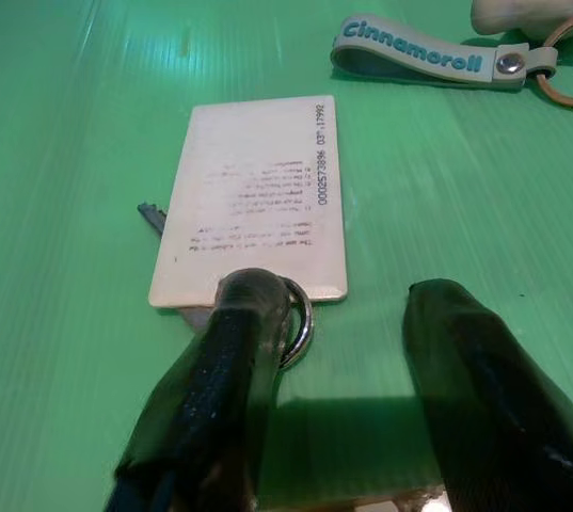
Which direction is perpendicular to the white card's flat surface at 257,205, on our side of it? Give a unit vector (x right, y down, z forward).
x=-0.17, y=-0.54, z=-0.82
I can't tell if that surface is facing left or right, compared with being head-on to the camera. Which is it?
Left
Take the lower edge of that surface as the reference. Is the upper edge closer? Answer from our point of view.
No
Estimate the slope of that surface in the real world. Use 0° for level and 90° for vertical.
2 degrees
